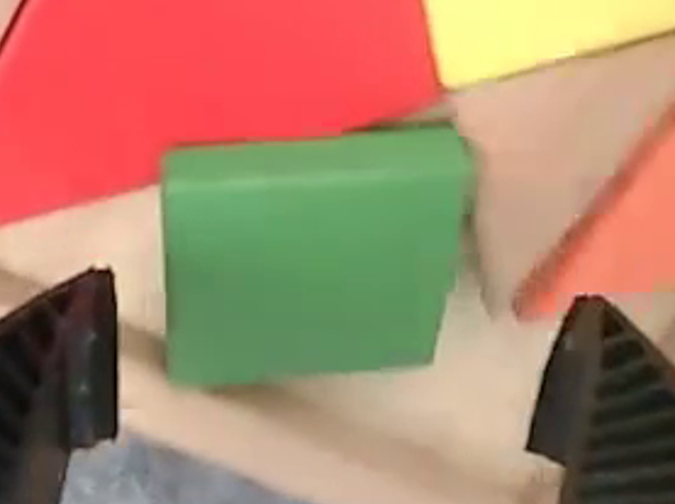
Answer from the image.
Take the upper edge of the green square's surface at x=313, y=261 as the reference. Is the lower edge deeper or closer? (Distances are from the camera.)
deeper
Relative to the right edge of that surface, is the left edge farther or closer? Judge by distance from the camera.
closer
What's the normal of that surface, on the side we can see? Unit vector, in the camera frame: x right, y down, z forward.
[0.15, 0.60, -0.78]
